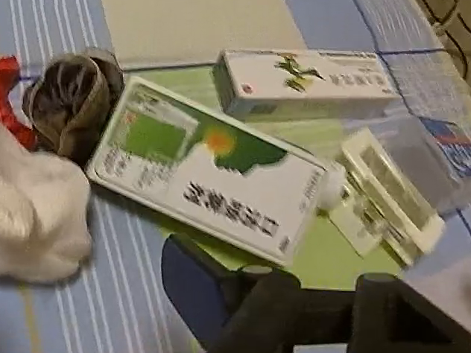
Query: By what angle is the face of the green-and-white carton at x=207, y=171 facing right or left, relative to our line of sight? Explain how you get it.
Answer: Normal (right, down, forward): (0.18, 0.06, -0.98)
Result: right by 8 degrees
